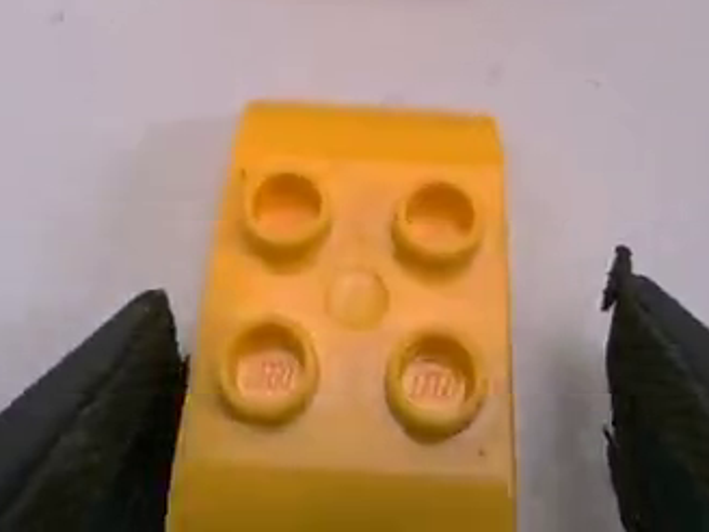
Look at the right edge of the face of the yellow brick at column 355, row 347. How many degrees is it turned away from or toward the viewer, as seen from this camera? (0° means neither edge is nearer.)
toward by 2 degrees
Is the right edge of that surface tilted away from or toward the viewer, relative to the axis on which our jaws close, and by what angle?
away by 1 degree
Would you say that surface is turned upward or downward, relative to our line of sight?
up
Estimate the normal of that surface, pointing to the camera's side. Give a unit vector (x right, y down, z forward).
x=-0.03, y=-0.39, z=-0.92
